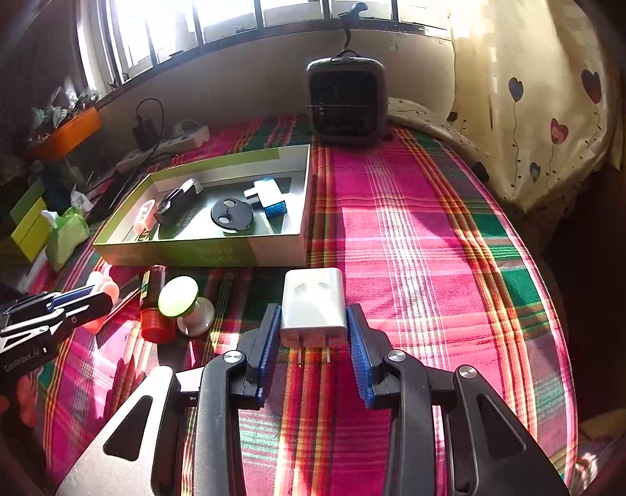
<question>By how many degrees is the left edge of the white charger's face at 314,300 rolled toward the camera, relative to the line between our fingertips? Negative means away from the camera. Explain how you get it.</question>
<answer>Normal (right, down, forward): [-0.03, -0.69, -0.73]
Line between the fingertips: [1.00, 0.00, 0.01]
Result: -2</answer>
